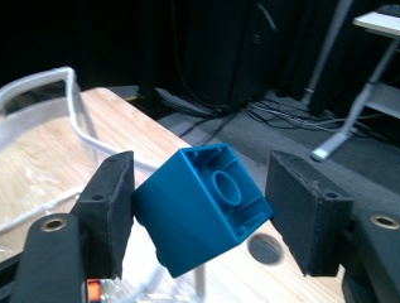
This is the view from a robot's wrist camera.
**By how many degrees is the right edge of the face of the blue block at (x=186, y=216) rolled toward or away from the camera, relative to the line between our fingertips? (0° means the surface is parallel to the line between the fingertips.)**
36° toward

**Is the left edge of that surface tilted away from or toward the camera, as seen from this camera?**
away

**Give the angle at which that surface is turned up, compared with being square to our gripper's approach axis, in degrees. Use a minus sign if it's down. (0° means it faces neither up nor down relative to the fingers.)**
10

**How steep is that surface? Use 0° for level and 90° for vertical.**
67°

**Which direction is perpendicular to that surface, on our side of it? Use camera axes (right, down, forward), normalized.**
(-0.51, 0.11, -0.85)

